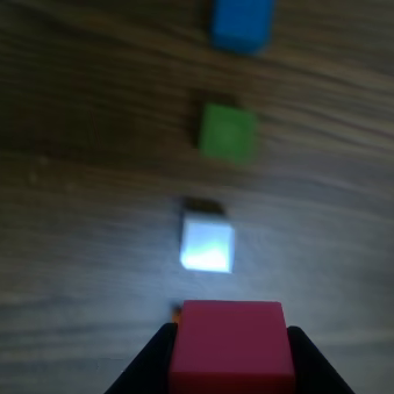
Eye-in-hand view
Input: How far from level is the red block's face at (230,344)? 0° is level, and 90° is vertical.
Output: 73 degrees
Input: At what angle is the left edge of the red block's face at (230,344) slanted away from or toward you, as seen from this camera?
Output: Toward by 4 degrees
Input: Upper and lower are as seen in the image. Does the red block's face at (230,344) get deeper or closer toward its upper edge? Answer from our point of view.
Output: Deeper
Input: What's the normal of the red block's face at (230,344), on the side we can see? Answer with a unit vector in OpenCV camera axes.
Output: x=0.01, y=-0.92, z=-0.40
